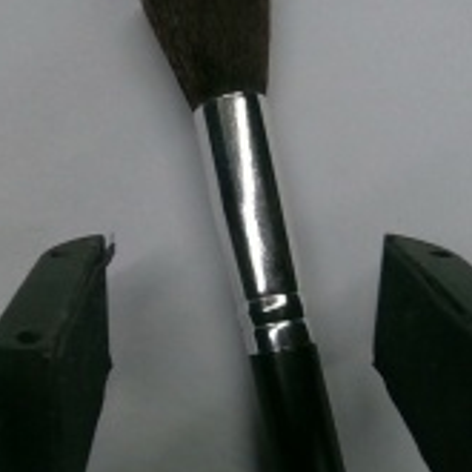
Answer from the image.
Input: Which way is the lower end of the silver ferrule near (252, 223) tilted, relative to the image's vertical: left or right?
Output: Right.
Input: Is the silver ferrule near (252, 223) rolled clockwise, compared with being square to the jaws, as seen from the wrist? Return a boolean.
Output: False
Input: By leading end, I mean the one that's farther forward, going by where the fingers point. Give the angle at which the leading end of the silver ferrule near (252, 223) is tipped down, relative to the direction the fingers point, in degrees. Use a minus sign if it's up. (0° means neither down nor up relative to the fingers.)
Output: -62
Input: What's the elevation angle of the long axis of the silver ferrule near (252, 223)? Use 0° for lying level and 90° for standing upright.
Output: 1°.
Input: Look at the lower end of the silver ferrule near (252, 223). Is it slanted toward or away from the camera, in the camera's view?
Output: Toward.
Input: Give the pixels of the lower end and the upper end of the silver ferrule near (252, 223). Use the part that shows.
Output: (277, 351) and (226, 95)
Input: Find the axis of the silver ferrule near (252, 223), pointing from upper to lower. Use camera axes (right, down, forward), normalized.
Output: [0.18, 0.96, -0.19]
